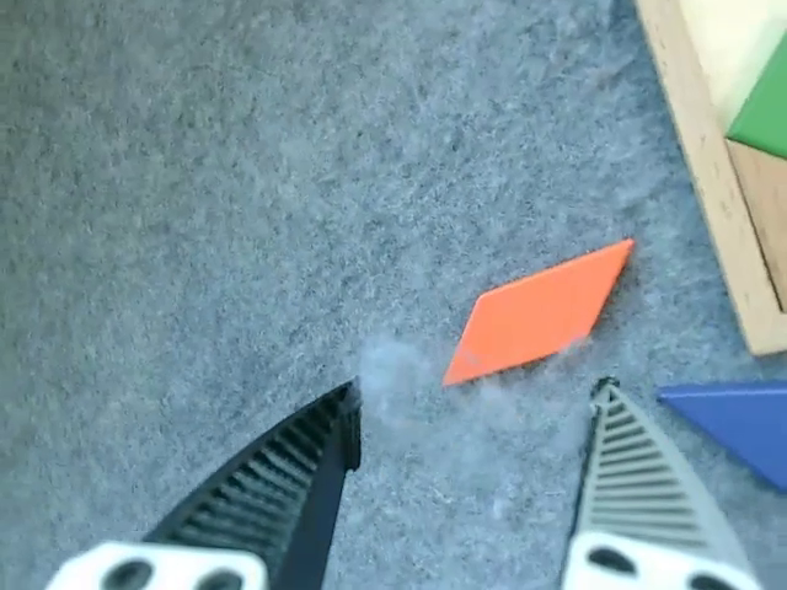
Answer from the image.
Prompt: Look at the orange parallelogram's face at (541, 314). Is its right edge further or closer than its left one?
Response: closer

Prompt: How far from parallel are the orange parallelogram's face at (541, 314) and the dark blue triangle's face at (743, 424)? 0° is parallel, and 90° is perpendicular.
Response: 3°

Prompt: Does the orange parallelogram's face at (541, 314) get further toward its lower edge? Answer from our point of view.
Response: yes

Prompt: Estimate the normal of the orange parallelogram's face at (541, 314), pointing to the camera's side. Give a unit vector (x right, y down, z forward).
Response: (-0.42, 0.16, -0.90)

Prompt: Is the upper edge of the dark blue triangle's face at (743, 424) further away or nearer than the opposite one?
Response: nearer

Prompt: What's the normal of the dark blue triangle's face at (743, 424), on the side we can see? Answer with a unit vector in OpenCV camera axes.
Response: (-0.43, 0.11, -0.89)

